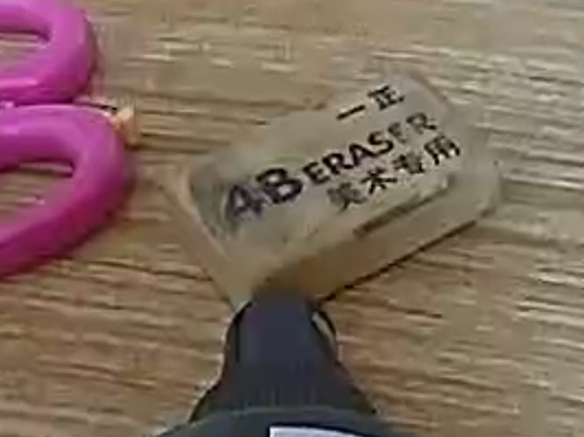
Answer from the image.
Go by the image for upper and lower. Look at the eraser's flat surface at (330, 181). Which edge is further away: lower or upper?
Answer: The upper edge.
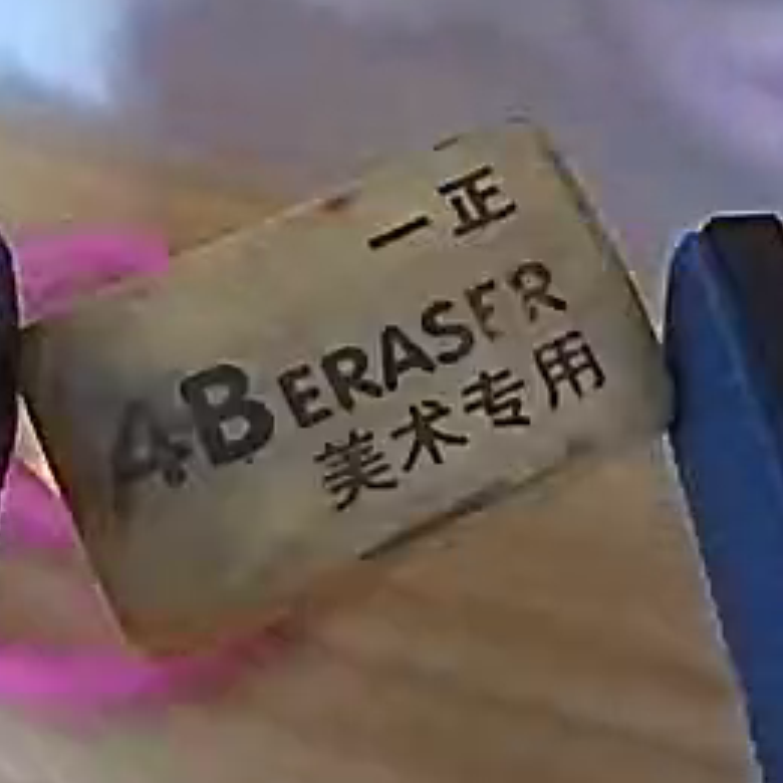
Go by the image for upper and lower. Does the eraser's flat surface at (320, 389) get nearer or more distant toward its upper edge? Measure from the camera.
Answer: More distant.
